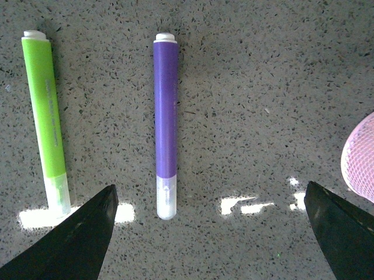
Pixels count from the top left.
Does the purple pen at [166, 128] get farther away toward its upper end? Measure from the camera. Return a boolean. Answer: False
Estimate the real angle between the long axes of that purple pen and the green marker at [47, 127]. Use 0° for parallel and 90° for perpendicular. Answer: 1 degree.
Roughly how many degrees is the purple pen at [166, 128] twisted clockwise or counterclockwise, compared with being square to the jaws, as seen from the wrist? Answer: 1 degree counterclockwise.
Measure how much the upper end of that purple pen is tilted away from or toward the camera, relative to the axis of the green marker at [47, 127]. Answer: 1 degree toward.
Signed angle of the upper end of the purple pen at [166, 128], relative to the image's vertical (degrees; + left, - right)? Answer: 0
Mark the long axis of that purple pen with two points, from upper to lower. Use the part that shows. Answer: [165, 33] and [167, 219]
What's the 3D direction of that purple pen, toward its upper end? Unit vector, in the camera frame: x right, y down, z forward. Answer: (0.02, -0.97, -0.26)
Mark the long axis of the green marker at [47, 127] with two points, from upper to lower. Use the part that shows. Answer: [33, 30] and [60, 216]
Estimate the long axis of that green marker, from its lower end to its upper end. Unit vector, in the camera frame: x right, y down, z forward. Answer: (0.01, -0.97, -0.25)
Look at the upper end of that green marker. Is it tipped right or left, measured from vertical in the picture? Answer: Left.
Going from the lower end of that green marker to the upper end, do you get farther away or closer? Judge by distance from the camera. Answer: Closer.
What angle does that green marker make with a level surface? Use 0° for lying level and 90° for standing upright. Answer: 0 degrees.
